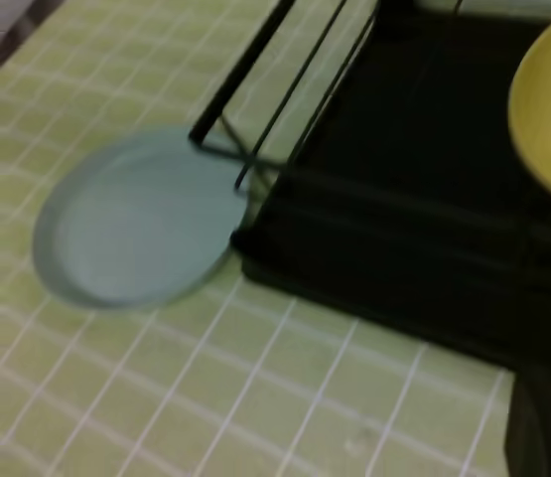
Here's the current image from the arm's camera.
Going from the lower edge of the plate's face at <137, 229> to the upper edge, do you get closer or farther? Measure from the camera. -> farther
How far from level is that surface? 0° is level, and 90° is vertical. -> 3 degrees
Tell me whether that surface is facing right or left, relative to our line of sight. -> left
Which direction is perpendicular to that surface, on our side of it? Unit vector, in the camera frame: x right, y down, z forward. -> (-0.25, -0.53, -0.81)
